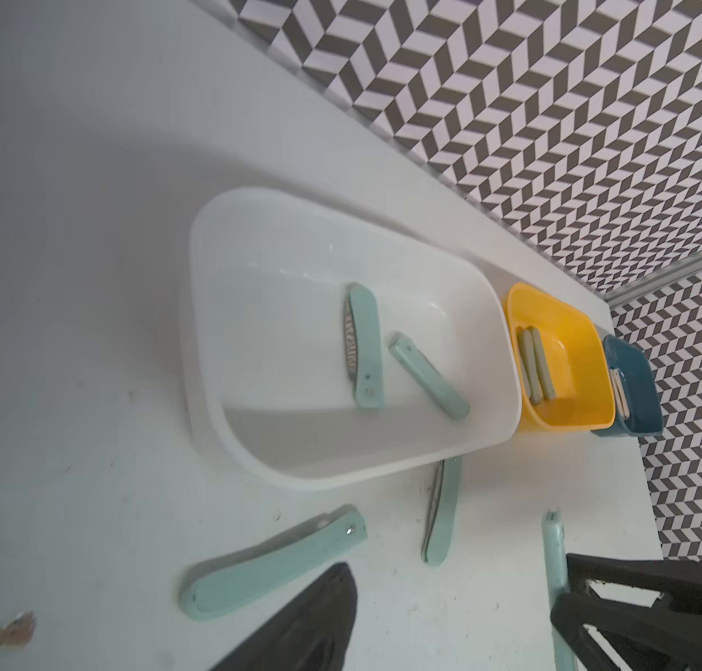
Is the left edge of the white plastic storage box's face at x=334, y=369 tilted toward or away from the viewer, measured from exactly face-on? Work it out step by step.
Normal (right, down, forward): [0.51, -0.32, -0.80]
Result: Toward
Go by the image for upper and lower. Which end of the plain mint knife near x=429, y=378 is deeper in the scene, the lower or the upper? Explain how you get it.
Ends: lower x=465, y=418; upper x=391, y=336
Axis, upper to lower (right, down, forward): [0.68, 0.73, 0.12]
Result: Lower
